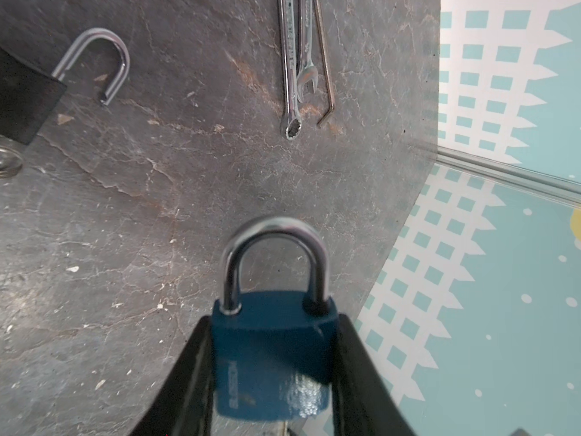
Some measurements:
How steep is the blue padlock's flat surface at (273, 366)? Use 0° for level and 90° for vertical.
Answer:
46°.
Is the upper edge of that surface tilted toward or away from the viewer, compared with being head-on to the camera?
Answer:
Toward the viewer.
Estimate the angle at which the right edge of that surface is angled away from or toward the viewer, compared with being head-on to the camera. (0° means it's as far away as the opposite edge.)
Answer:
3° away from the viewer.
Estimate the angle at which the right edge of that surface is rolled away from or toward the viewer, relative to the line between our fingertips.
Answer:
1° away from the viewer.
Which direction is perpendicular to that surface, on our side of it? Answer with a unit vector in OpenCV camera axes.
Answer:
[0.09, 0.37, -0.92]
